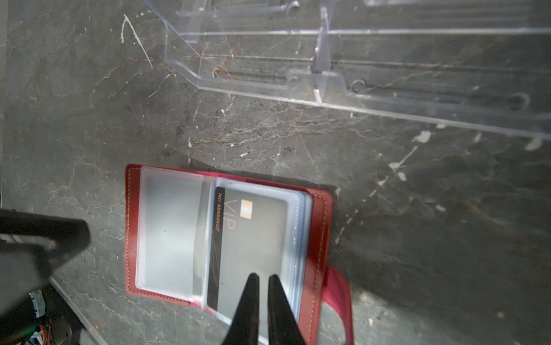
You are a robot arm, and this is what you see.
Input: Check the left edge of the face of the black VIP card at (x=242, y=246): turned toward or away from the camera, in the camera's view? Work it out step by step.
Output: Normal (right, down, forward): (-0.36, 0.03, -0.93)
Result: Away from the camera
